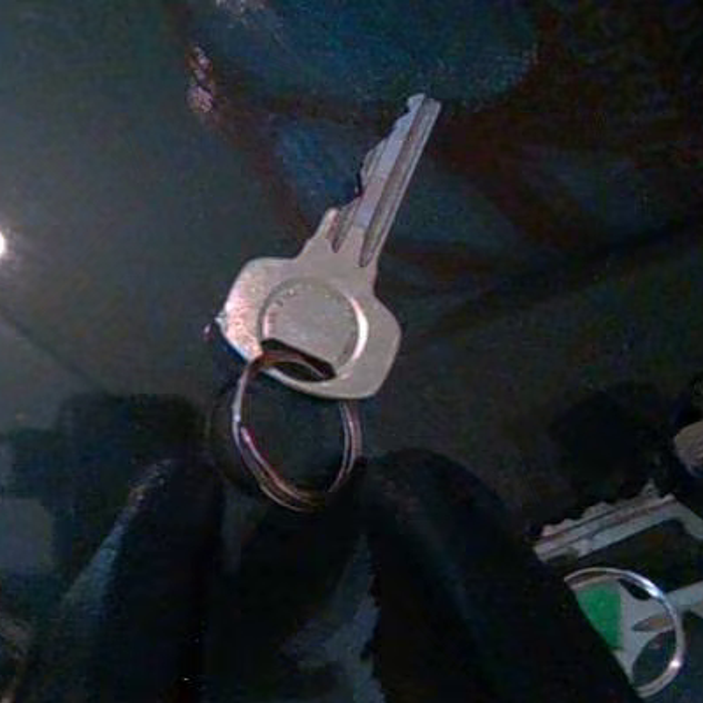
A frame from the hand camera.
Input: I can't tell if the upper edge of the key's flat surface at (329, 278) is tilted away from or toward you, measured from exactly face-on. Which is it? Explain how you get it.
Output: Normal (right, down, forward): (0.31, -0.23, -0.92)
Result: Away
